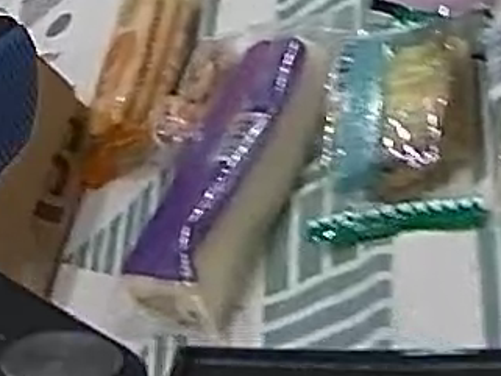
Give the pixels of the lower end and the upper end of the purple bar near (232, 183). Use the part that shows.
(162, 329) and (302, 35)

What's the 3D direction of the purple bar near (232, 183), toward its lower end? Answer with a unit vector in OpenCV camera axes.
(-0.41, 0.88, -0.26)

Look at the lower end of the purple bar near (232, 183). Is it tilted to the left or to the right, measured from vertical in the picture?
To the left.

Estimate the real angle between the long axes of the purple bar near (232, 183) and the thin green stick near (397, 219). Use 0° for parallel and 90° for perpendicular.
74 degrees.

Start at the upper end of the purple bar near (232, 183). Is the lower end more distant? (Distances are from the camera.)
No.

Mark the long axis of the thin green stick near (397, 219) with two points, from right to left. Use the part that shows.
(488, 207) and (306, 229)

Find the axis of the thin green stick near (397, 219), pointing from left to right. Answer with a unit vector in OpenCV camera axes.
(0.83, -0.10, -0.55)

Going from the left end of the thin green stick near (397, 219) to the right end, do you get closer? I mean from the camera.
Yes.

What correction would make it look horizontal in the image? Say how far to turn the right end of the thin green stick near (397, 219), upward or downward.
Turn it downward by 7 degrees.

